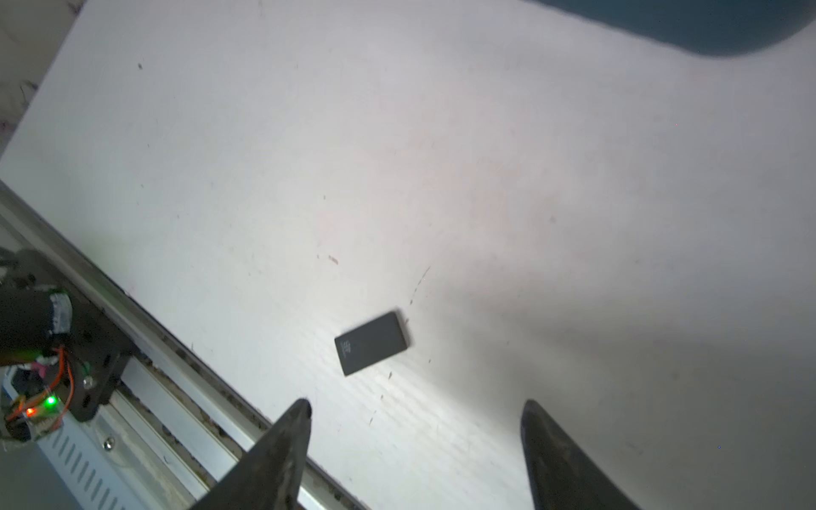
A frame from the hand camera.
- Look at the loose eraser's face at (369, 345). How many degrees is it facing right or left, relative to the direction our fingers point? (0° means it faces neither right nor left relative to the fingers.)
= Left by 16°.
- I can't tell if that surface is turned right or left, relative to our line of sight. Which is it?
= Left.
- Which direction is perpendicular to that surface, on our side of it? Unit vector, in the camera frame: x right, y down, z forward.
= (-0.23, -0.19, -0.95)
